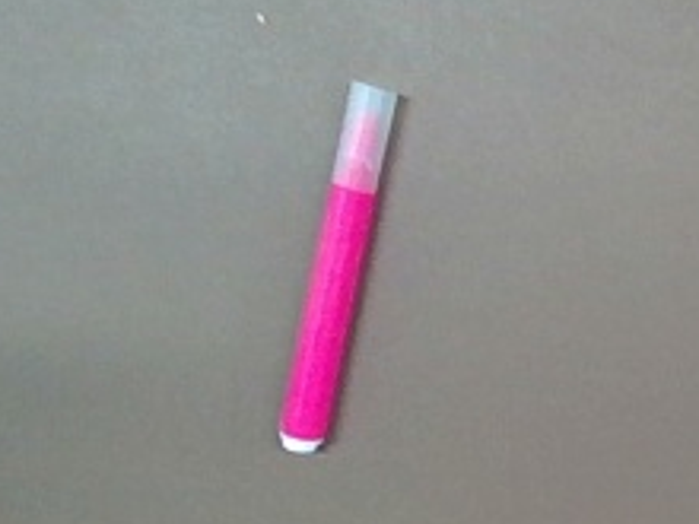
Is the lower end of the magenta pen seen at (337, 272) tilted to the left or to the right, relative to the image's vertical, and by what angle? 12° to the left
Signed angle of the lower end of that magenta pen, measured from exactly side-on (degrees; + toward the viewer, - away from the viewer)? -7
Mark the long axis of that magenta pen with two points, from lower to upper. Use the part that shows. (300, 453) and (375, 86)
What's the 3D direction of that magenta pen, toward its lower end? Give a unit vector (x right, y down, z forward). (-0.22, 0.97, 0.11)
